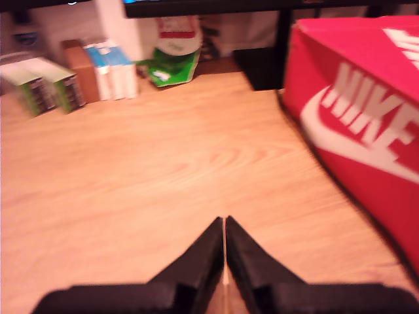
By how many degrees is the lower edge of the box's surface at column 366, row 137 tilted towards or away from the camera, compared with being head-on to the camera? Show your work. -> Normal (right, down, forward): (-0.99, 0.02, -0.17)
Result: 0 degrees
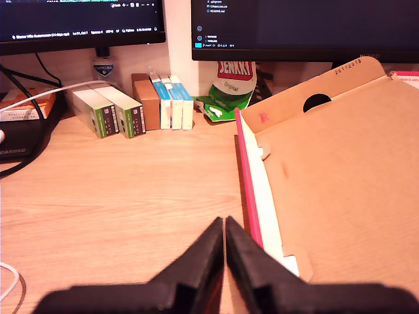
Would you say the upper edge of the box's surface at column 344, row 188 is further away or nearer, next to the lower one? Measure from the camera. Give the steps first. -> Normal (right, down, forward): (-0.45, -0.78, -0.45)
Result: further away
